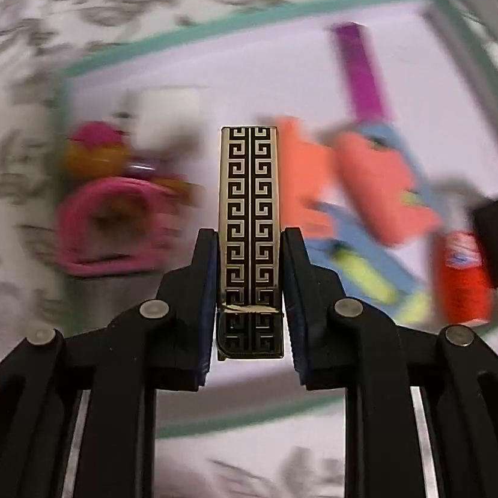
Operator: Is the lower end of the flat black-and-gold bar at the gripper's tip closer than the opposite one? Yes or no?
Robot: yes
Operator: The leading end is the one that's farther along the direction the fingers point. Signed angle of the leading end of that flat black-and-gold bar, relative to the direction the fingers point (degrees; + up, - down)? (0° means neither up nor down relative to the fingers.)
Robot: 50
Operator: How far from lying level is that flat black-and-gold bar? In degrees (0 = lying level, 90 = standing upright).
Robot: 1 deg
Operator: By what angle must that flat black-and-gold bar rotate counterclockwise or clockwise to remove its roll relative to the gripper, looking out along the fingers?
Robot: turn it 1 deg counterclockwise
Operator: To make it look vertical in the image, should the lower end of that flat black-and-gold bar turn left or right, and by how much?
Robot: 0 deg
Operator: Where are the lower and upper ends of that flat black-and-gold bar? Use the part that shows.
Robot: (249, 360) and (250, 125)
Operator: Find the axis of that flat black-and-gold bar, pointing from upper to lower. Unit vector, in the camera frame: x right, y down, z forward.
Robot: x=-0.01, y=0.99, z=-0.16
